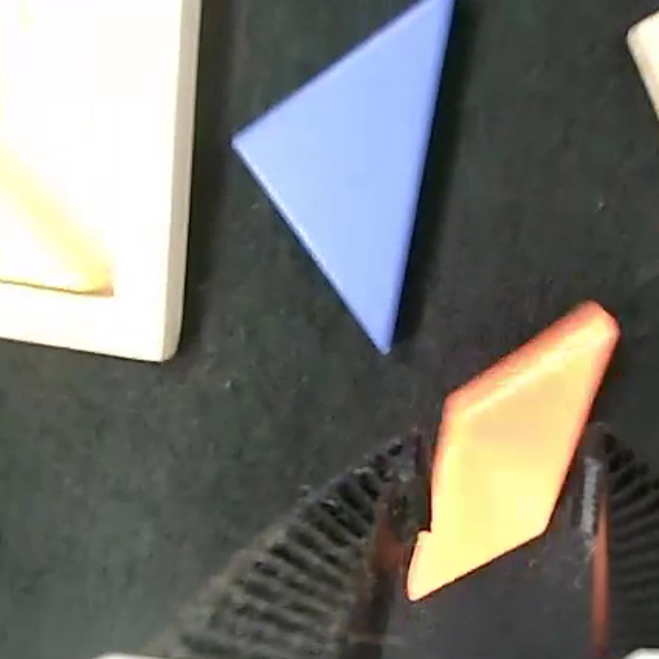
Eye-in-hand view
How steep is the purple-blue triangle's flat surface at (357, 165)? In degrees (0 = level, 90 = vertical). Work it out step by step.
Normal (right, down, forward): (-0.14, 0.23, -0.96)
Up: (-0.16, 0.21, -0.96)
Result: 2 degrees
